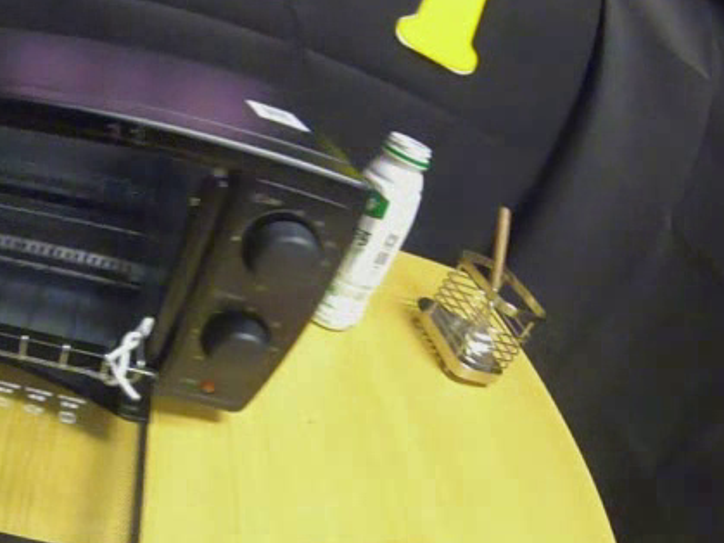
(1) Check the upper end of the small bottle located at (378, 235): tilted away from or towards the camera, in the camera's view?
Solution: Towards the camera
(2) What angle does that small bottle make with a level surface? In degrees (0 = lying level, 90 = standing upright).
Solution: 78 degrees
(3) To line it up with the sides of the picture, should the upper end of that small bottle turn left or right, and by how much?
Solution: Turn it 23 degrees left
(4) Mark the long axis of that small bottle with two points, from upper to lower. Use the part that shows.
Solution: (415, 138) and (332, 330)
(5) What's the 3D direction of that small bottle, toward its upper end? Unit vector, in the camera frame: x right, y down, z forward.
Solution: x=0.40, y=-0.88, z=-0.26
